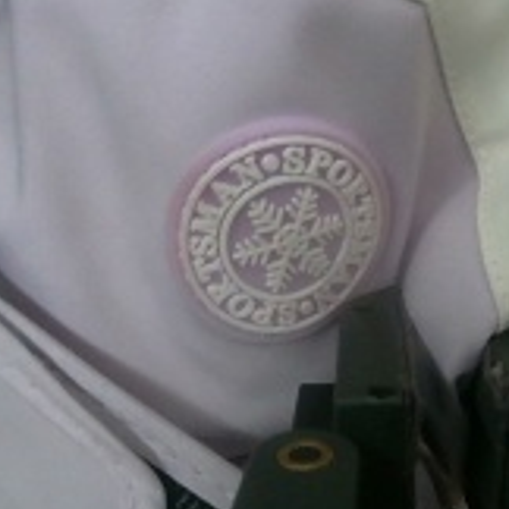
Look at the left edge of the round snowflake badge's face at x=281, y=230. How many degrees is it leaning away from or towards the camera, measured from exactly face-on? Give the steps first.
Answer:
Normal (right, down, forward): (0.14, 0.18, -0.97)
Result: Towards by 10°.
